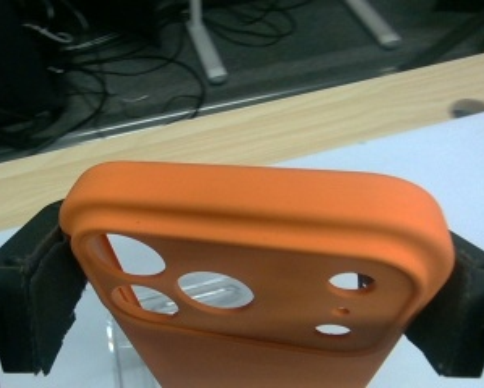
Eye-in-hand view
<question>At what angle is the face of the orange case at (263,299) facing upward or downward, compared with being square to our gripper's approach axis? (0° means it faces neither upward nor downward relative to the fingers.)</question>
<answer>down by 26°</answer>
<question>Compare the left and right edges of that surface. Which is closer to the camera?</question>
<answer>right</answer>
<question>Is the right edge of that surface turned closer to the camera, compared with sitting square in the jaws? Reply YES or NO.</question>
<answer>YES</answer>
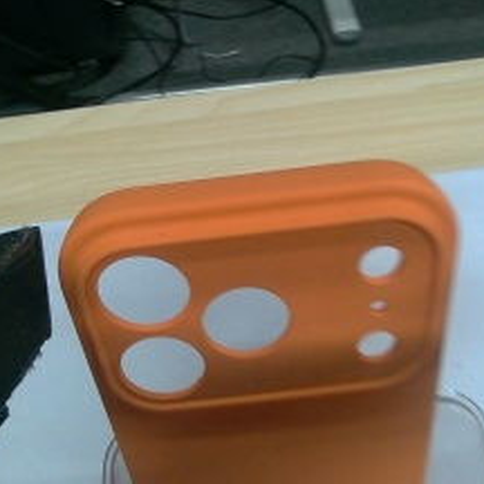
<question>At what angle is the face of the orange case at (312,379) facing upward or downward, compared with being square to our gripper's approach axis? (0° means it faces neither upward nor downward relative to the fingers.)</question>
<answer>down by 10°</answer>
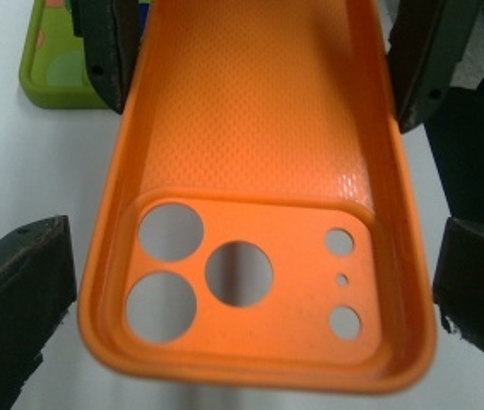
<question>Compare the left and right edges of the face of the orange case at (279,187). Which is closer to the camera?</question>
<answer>left</answer>
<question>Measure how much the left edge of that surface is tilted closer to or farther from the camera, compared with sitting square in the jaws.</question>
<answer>closer by 2°</answer>
